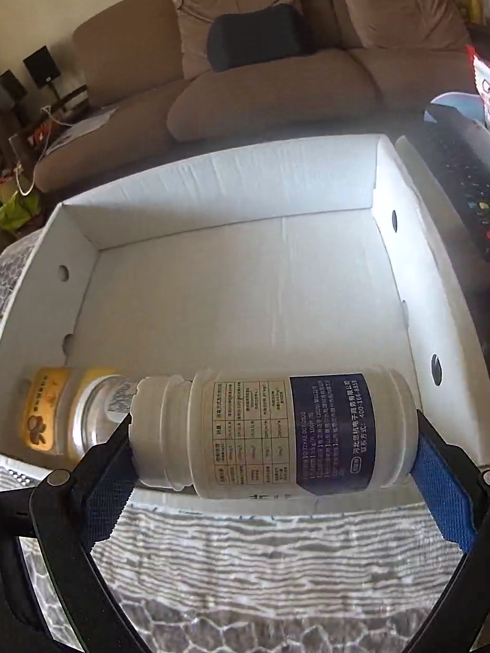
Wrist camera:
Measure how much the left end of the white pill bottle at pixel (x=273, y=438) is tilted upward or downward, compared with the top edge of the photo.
Down by 1°
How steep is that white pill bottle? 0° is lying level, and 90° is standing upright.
11°
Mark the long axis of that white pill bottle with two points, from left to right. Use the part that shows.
(x=129, y=432) and (x=417, y=427)
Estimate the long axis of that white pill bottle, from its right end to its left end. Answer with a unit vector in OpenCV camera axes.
[-1.00, 0.02, 0.09]
